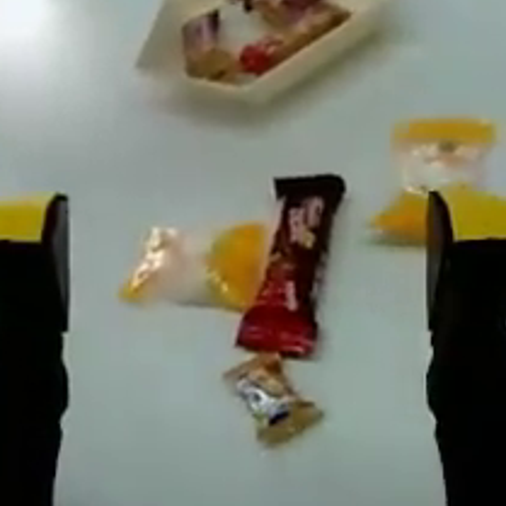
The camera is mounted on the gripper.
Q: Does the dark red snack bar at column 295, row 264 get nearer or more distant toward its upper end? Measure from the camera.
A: More distant
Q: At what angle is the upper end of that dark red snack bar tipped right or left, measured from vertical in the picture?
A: Right by 13°
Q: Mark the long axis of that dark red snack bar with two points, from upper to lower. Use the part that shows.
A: column 315, row 173 and column 273, row 354
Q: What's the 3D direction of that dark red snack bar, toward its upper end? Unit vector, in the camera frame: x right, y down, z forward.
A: [0.23, -0.90, 0.38]
